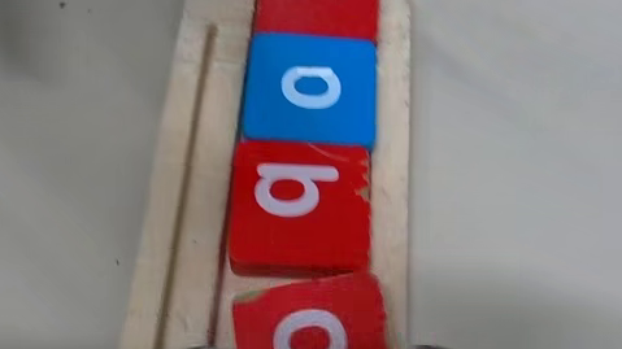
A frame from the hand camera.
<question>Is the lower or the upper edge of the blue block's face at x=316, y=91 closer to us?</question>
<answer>lower</answer>
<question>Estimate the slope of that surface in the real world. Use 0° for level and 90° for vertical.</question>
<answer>0°</answer>
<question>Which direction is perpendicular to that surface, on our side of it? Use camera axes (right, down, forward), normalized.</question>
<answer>x=0.09, y=-0.55, z=-0.83</answer>
